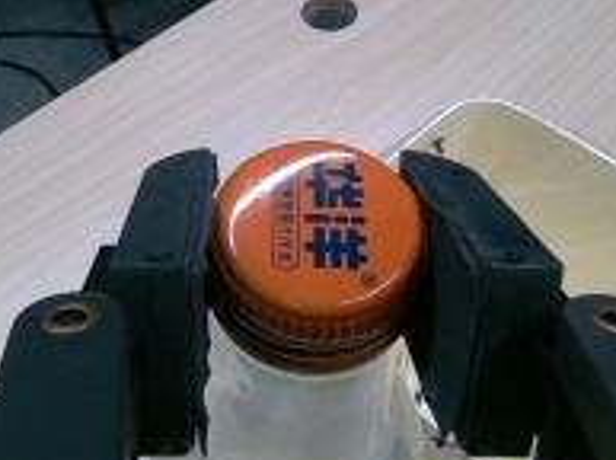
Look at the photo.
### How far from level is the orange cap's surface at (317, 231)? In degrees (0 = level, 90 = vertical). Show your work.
Normal (right, down, forward): x=0.06, y=-0.58, z=-0.81
Up: x=0.00, y=-0.52, z=-0.85
Result: 6°

